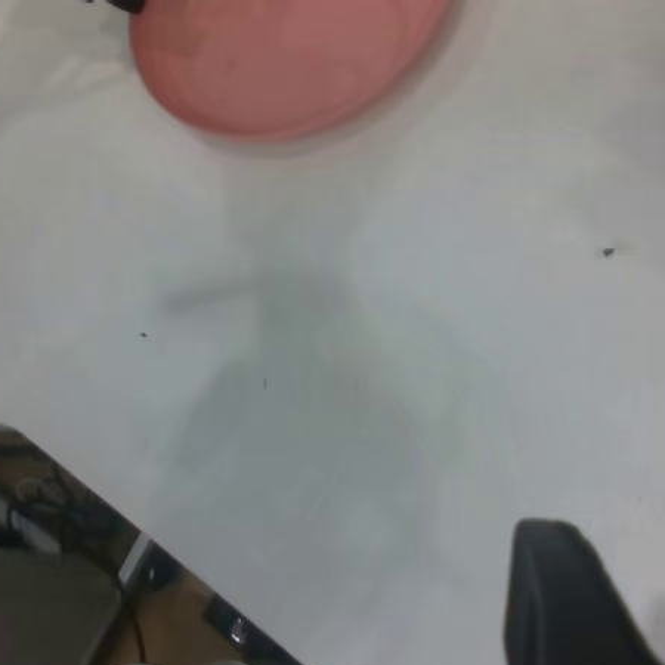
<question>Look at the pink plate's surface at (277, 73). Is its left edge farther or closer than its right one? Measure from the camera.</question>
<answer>Farther.</answer>
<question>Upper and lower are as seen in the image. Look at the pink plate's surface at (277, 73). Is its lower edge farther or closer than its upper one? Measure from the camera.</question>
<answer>Closer.</answer>
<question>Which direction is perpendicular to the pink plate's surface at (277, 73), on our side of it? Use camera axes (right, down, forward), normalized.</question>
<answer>[-0.31, -0.31, -0.90]</answer>
